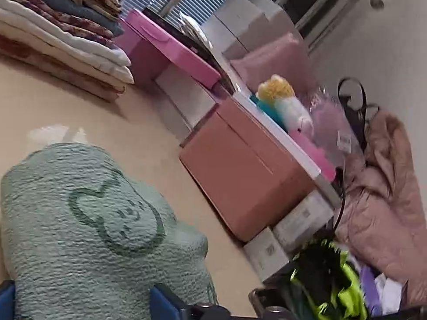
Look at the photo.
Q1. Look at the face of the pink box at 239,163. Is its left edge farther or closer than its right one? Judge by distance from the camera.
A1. Farther

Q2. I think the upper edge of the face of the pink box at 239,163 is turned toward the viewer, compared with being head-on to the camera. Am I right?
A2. No

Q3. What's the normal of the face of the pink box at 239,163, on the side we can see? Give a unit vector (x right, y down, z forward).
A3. x=-0.50, y=-0.28, z=-0.82

